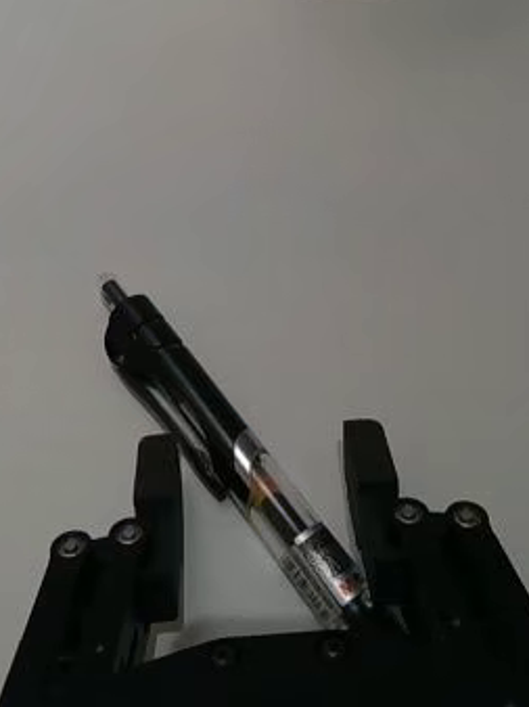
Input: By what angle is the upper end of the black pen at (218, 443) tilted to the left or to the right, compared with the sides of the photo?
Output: To the left by 39 degrees
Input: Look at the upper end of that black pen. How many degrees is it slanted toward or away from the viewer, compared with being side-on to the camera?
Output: Away from the viewer by 16 degrees
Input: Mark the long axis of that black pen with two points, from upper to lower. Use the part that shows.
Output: (93, 286) and (357, 615)
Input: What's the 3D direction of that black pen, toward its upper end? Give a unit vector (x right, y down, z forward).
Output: x=-0.64, y=-0.71, z=0.30
